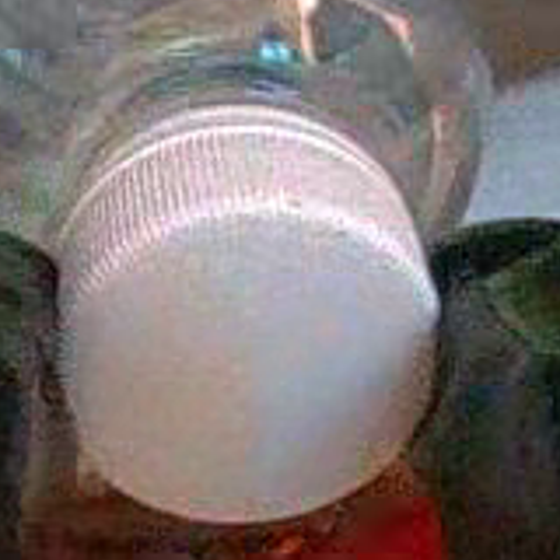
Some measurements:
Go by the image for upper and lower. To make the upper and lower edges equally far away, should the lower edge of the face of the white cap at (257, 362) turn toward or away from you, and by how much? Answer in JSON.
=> {"turn": "toward", "degrees": 23}
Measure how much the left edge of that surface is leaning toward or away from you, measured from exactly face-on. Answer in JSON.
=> {"direction": "toward", "degrees": 6}
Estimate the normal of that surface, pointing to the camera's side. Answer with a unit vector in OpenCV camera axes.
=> x=0.12, y=0.33, z=-0.94
